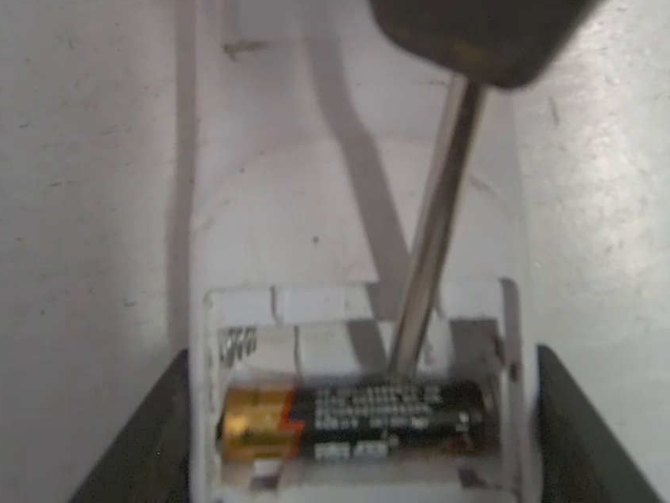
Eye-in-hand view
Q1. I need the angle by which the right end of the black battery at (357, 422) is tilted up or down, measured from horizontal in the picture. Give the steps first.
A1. Ends: right (497, 416); left (218, 429)
Result: up by 3 degrees

